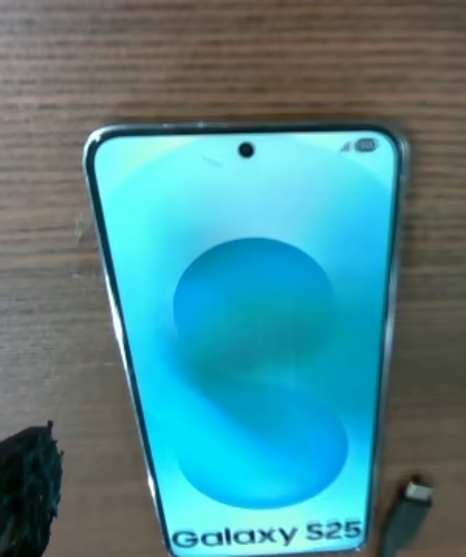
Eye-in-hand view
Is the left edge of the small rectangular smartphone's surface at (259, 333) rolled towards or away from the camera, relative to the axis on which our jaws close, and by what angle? 5° towards
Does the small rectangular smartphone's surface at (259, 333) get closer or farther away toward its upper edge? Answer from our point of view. Closer
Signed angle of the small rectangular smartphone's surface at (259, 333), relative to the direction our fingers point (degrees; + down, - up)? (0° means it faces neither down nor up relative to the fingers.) 1
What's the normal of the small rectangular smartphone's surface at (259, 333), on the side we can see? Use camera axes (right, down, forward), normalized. [-0.04, 0.45, -0.89]
